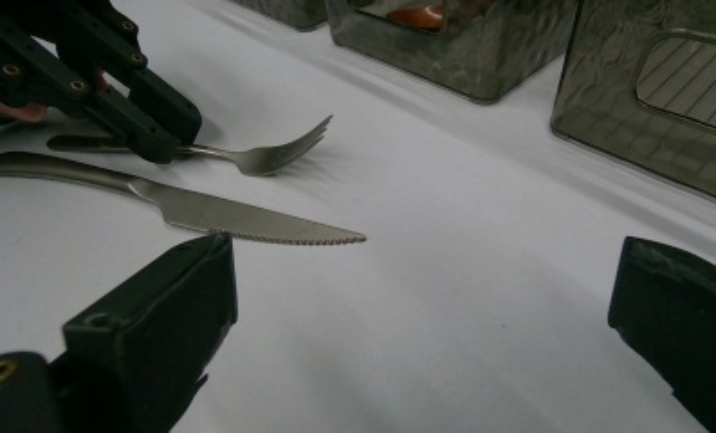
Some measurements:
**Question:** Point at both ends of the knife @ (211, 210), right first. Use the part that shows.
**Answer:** (361, 251) and (1, 153)

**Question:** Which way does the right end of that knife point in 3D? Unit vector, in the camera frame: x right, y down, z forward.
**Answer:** (0.91, 0.22, -0.34)

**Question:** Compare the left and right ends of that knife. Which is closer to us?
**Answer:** Right

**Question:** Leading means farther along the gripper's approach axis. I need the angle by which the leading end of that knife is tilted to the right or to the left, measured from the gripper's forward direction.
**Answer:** 70° left

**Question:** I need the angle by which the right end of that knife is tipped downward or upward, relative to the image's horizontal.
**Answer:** 15° down

